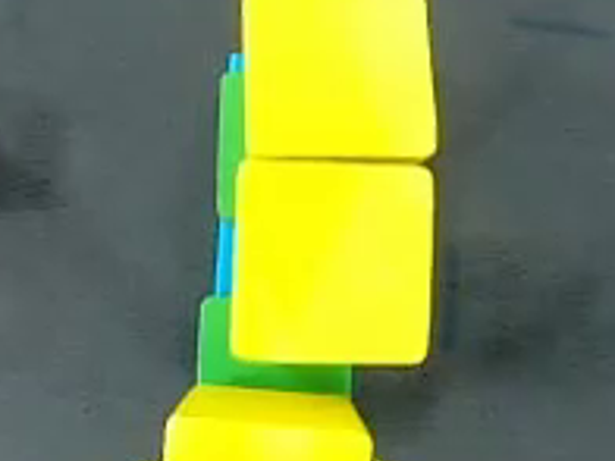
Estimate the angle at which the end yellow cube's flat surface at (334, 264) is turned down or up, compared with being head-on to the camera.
0 degrees.

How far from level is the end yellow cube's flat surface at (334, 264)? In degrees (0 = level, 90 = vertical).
1 degree.

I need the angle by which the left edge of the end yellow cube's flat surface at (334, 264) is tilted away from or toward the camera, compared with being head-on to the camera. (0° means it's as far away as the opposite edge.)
Toward by 6 degrees.

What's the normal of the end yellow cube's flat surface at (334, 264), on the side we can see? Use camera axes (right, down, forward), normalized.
x=0.06, y=-0.05, z=-1.00

